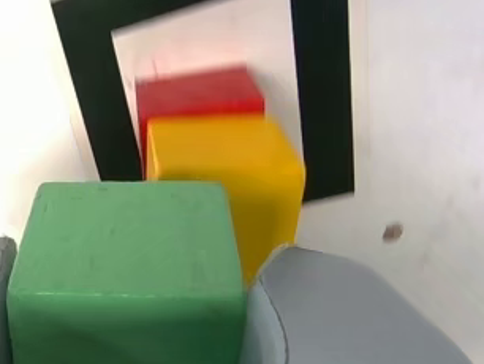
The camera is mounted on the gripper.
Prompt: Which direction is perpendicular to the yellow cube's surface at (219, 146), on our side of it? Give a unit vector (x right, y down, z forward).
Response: (0.09, -0.89, -0.44)

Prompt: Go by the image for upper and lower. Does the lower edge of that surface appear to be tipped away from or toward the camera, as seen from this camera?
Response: Toward the camera.

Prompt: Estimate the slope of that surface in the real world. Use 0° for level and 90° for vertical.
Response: 89 degrees.

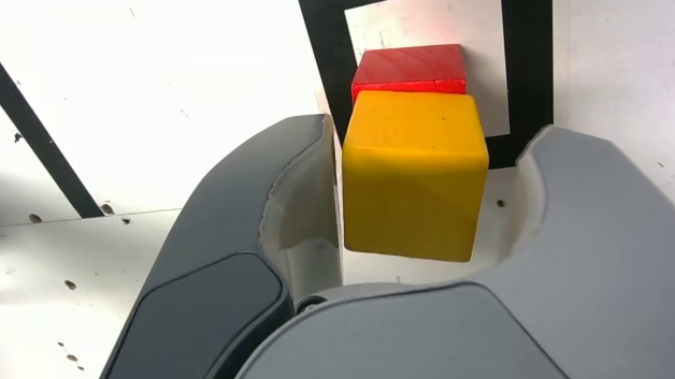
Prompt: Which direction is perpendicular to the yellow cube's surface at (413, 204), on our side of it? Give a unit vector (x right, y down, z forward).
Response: (-0.18, 0.49, -0.85)

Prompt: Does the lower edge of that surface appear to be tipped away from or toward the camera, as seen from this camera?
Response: Away from the camera.

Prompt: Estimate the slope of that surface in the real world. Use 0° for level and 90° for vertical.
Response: 6 degrees.

